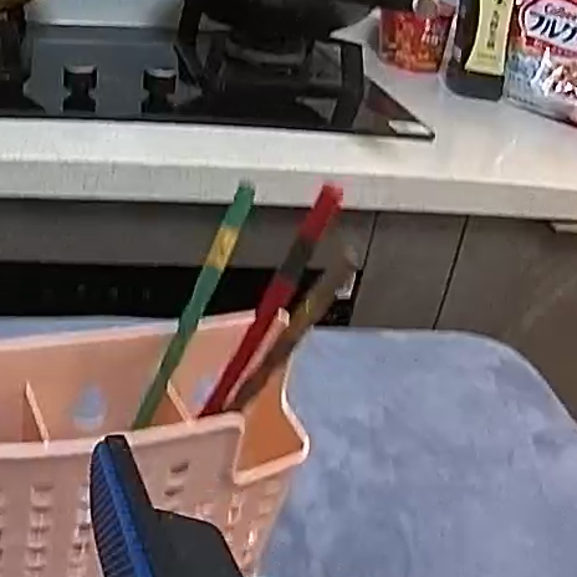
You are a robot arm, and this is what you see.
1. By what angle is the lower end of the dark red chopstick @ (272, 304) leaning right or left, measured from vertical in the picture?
29° left
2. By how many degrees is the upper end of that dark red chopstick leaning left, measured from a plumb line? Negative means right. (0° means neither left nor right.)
-14
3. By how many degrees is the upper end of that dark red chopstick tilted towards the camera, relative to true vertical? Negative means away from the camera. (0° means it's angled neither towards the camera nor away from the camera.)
-1
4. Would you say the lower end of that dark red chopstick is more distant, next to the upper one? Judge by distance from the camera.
yes
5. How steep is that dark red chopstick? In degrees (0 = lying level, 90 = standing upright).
76°
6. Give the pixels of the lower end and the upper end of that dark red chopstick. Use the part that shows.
(204, 420) and (335, 185)
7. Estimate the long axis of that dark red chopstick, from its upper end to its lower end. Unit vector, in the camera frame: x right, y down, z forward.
[-0.44, 0.77, 0.46]
